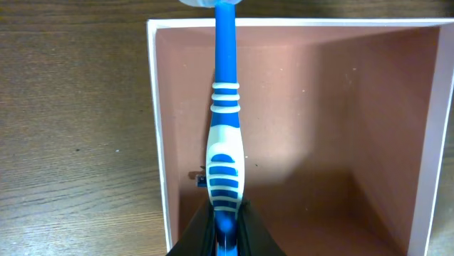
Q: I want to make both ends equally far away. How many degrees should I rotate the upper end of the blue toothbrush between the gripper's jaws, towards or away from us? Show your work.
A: Ends: upper (227,3); lower (224,255)
Axis, lower to upper (right, down, forward): x=0.01, y=-1.00, z=-0.04
Result: Turn it away from us by 4 deg
